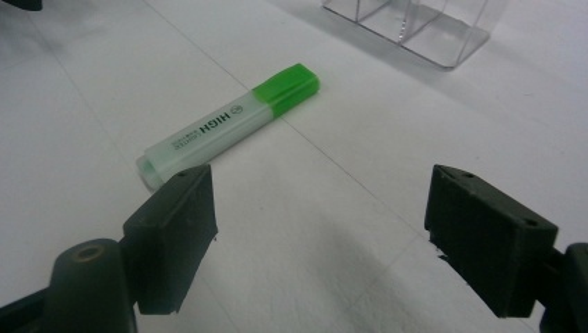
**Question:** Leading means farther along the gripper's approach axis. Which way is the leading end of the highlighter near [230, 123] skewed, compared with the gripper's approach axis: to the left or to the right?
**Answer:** Right

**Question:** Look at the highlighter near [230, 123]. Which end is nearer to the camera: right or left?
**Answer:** Left

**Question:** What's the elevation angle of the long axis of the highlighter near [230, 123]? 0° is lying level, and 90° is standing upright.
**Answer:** 1°

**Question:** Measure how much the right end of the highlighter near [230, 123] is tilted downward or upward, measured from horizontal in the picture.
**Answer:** 30° up

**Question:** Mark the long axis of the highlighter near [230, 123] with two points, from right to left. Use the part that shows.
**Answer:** [315, 73] and [139, 177]

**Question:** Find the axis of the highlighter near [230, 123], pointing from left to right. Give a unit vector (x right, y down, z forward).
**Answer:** [0.78, -0.54, 0.31]

